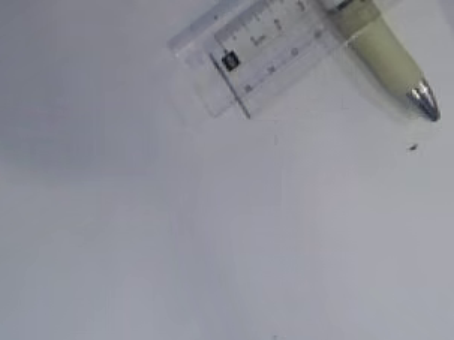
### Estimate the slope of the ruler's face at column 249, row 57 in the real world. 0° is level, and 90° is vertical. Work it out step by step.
Normal (right, down, forward): [0.48, -0.06, -0.88]
Up: [0.47, -0.07, -0.88]
Result: 0°

